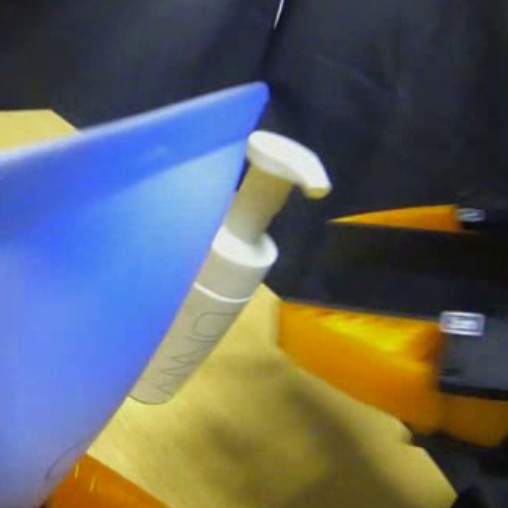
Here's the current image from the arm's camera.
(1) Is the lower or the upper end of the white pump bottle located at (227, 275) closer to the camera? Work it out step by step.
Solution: Ends: upper (287, 138); lower (147, 405)
Axis, lower to upper (right, down, forward): [0.40, -0.83, -0.39]
Result: Upper.
